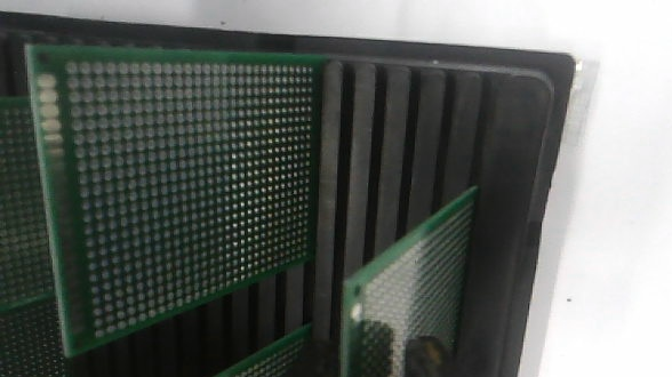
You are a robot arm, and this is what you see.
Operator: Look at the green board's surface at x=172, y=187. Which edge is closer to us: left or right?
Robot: the left edge
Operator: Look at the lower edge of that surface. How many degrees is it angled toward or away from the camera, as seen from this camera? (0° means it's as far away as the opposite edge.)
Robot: 12° away from the camera
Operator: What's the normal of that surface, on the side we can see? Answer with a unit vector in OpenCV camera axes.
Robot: x=0.79, y=0.18, z=-0.59
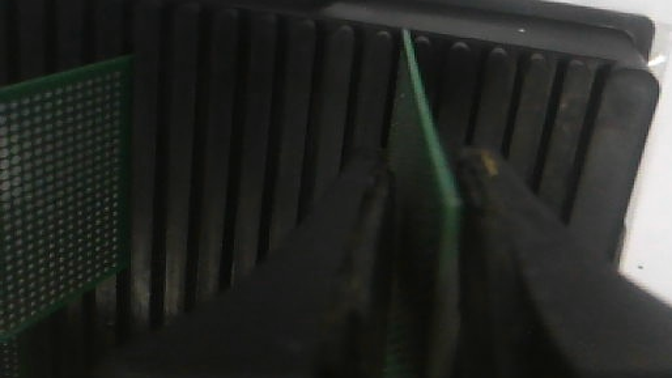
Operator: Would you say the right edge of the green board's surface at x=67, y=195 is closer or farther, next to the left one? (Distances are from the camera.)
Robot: farther
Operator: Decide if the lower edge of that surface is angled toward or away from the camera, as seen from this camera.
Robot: away from the camera
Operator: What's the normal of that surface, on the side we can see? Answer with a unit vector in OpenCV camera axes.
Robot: x=0.83, y=0.33, z=-0.45
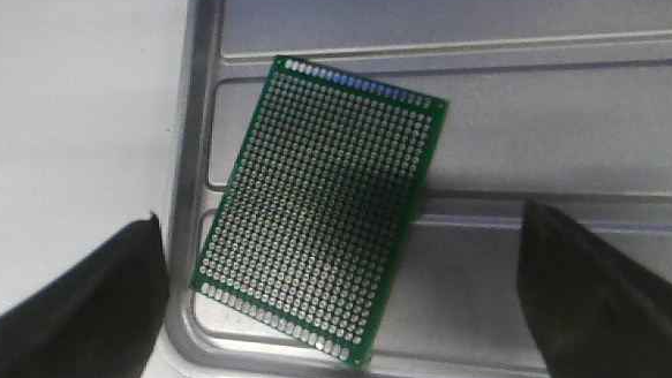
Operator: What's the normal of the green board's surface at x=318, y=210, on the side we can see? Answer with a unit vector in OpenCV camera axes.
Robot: x=-0.30, y=-0.10, z=-0.95
